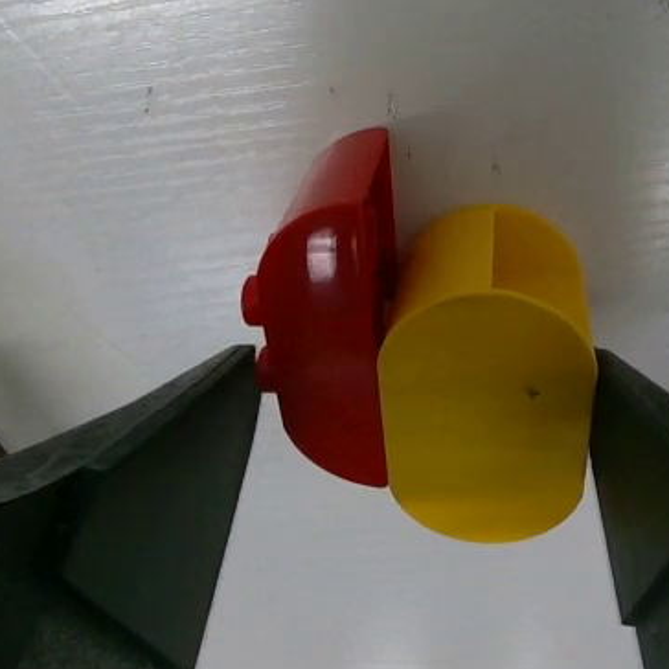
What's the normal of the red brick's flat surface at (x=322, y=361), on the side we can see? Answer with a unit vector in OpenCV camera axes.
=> x=-0.27, y=0.58, z=-0.77
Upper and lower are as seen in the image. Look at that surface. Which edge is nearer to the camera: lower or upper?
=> Upper.
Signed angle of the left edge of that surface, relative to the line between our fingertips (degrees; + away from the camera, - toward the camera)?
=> 8
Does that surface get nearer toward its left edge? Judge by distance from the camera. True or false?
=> False.
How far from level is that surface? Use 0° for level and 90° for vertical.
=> 4 degrees.
